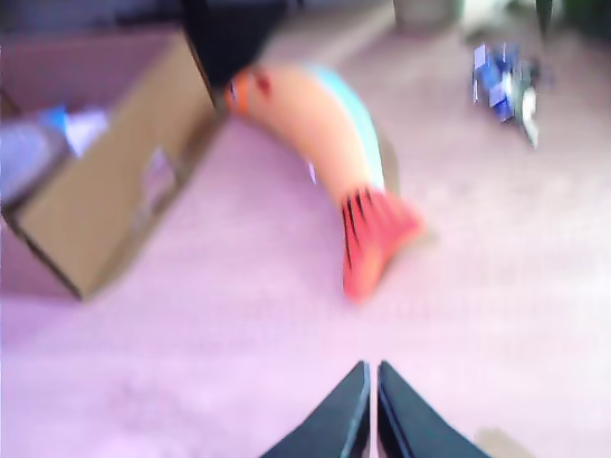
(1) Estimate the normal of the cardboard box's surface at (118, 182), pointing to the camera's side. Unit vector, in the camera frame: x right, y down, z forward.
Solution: (0.93, 0.04, -0.36)
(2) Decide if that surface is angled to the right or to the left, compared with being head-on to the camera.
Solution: Right
